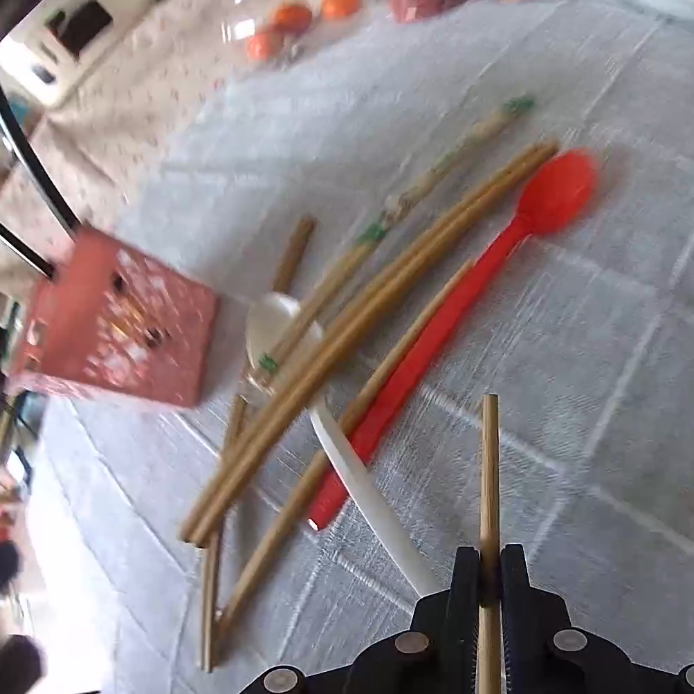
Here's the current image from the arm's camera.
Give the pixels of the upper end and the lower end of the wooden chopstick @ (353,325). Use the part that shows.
(556,142) and (189,544)

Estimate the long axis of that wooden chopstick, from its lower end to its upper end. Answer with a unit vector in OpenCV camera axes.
(0.66, -0.74, -0.12)

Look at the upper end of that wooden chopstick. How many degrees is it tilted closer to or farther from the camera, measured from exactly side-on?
7 degrees closer to the camera

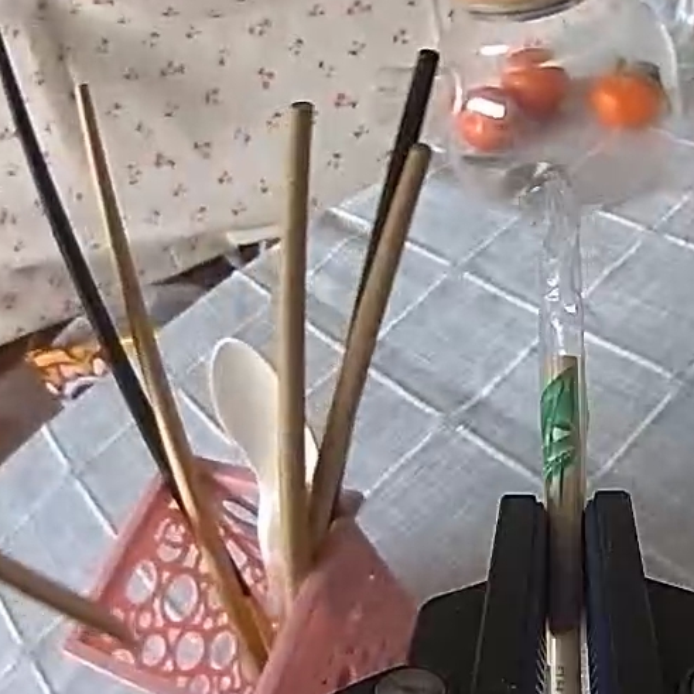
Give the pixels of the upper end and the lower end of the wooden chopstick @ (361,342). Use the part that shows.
(420,142) and (310,544)

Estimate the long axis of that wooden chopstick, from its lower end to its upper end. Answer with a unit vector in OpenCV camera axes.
(0.19, -0.73, -0.65)

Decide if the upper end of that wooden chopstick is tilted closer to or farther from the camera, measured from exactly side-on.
closer to the camera

